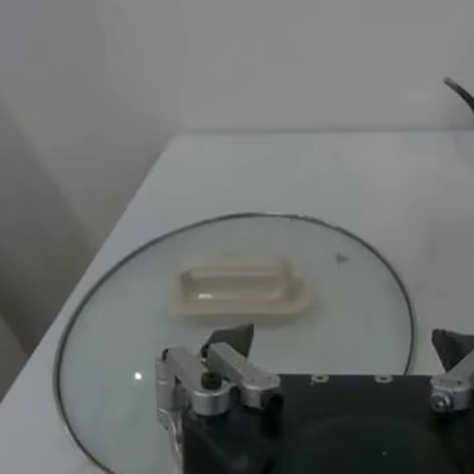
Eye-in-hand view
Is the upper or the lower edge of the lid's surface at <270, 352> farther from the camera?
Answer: upper
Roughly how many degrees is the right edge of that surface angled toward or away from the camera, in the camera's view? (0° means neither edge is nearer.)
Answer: 7° toward
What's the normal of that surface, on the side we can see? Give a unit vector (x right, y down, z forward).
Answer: x=-0.13, y=-0.77, z=-0.63
